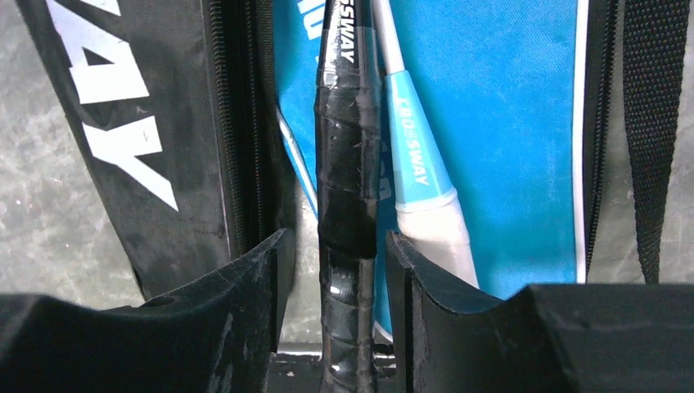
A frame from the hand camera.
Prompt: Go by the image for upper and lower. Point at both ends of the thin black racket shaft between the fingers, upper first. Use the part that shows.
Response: (351,0) and (346,392)

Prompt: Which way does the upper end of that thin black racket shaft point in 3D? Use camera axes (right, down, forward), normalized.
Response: x=0.01, y=-0.93, z=-0.36

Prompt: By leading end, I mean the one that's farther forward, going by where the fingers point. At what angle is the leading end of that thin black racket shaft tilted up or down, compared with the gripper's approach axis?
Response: 61° up

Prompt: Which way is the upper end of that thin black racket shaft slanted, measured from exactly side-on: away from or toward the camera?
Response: Toward the camera

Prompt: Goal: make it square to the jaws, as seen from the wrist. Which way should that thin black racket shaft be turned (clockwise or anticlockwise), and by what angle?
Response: Turn it 1° anticlockwise

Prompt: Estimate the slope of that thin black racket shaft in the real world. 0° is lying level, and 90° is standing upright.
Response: 1°

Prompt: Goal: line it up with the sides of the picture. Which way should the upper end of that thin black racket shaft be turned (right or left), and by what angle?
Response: Turn it 1° left

